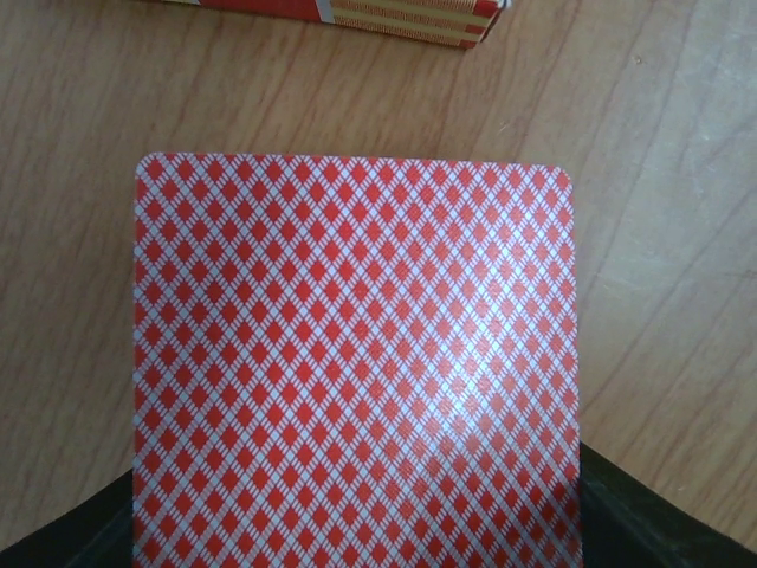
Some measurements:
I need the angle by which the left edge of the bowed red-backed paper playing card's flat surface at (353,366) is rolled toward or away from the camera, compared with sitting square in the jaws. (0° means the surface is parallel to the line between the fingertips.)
8° toward
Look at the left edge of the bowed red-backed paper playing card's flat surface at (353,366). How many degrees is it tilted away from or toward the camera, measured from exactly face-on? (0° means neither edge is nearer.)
5° toward
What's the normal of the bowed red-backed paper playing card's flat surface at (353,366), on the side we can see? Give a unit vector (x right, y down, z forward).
[0.15, -0.04, -0.99]
